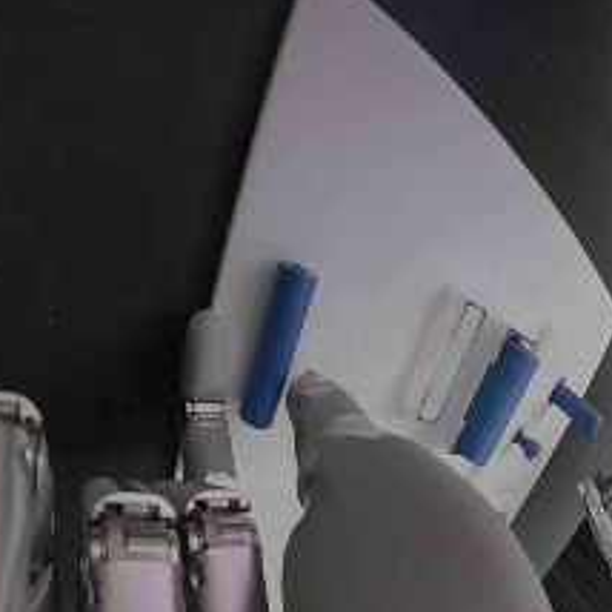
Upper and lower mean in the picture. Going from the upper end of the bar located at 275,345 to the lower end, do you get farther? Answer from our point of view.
yep
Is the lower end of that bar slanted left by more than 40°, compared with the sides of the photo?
nope
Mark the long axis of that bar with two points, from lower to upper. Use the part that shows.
251,425 and 300,265
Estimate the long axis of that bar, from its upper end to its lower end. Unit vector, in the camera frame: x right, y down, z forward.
(-0.37, 0.91, 0.21)
